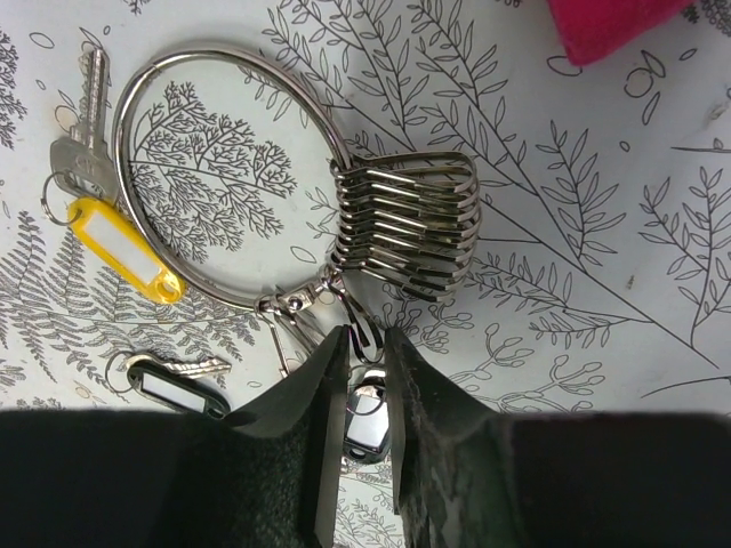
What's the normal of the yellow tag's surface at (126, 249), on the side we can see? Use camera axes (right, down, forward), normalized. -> (-0.24, 0.50, -0.83)
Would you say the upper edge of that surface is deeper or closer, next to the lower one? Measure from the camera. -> Closer.
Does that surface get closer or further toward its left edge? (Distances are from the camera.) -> Further.
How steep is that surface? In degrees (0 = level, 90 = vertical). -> 1 degree.
